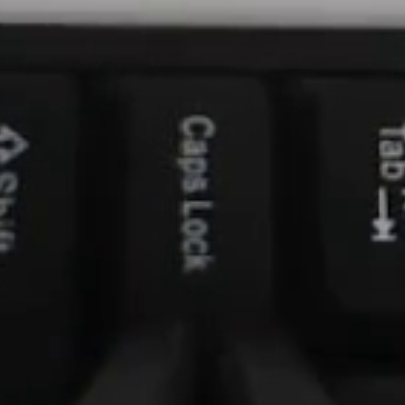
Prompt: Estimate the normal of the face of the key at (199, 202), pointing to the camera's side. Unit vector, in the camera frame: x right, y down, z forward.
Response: [0.08, -0.31, -0.95]

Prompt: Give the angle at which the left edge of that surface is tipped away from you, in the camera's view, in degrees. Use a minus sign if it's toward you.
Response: -4

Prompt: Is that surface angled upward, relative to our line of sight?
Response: yes

